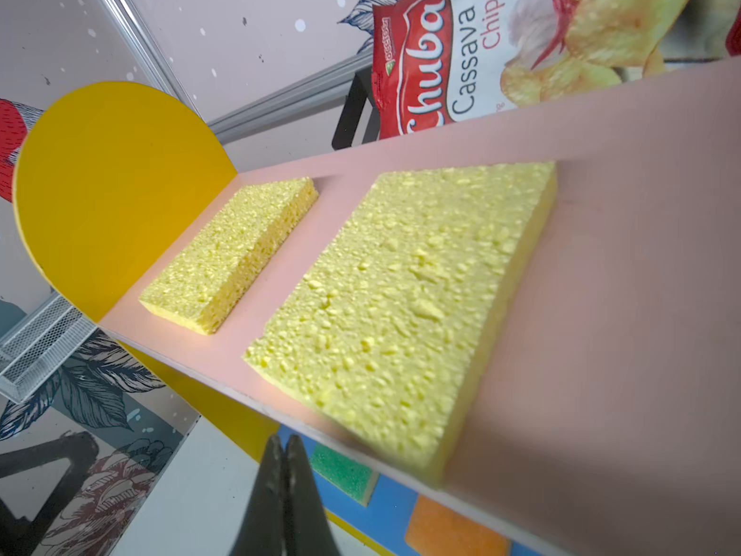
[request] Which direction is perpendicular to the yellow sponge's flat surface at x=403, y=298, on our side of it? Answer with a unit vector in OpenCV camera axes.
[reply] [-0.29, -0.68, -0.68]
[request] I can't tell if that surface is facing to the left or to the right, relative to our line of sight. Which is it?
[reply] to the left
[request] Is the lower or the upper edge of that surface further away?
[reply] the upper edge
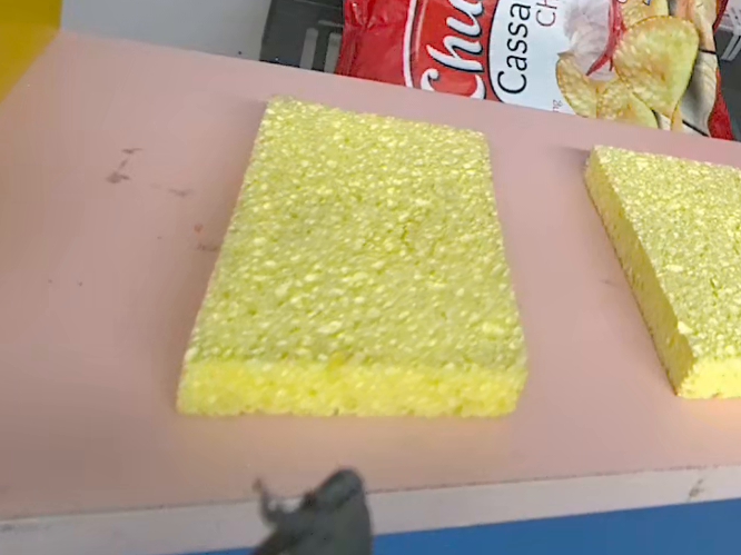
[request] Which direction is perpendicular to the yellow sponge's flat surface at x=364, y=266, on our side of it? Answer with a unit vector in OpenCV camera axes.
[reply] [0.17, -0.78, -0.60]
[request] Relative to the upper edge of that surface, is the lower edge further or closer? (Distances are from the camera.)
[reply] closer
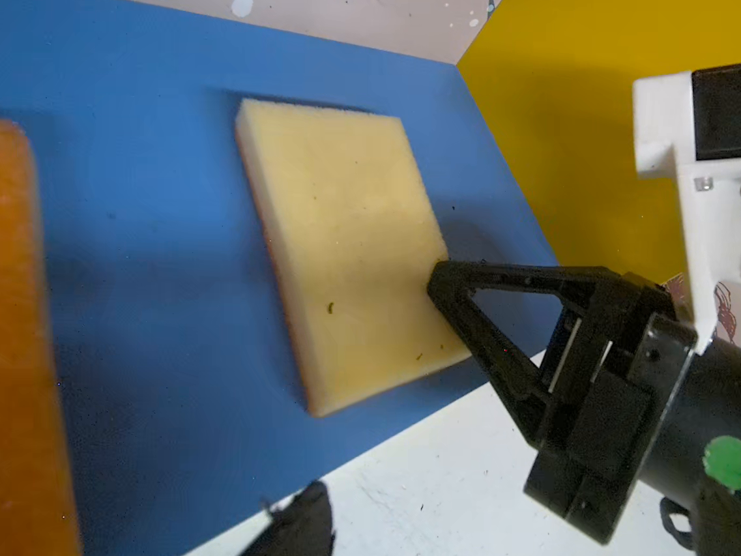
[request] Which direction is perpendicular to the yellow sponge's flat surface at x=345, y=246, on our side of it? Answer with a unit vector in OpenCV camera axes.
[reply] [0.39, -0.40, -0.83]
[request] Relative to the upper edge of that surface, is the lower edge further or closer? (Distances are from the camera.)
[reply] closer
